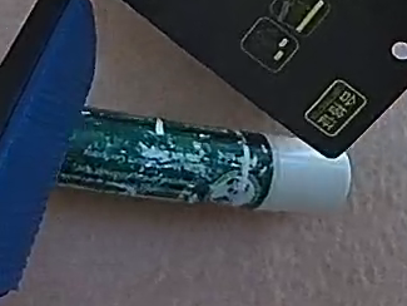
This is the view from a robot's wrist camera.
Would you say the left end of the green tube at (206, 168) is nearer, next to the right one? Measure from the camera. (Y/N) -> Y
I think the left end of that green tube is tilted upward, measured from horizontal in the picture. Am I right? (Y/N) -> Y
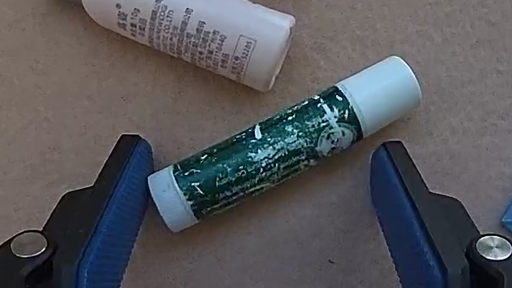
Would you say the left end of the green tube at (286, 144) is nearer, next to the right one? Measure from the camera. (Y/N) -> Y
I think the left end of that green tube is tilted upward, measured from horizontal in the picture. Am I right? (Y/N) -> N
